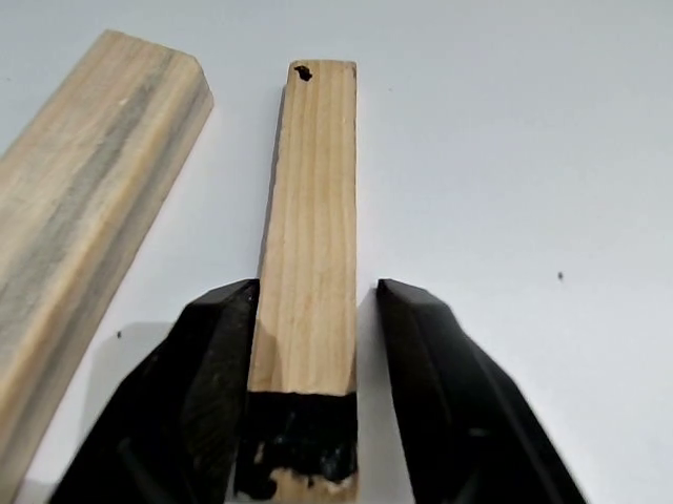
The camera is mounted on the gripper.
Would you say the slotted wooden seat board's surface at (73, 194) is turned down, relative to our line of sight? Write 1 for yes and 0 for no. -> 0
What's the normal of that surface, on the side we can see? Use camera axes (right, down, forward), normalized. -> (0.08, -0.45, -0.89)
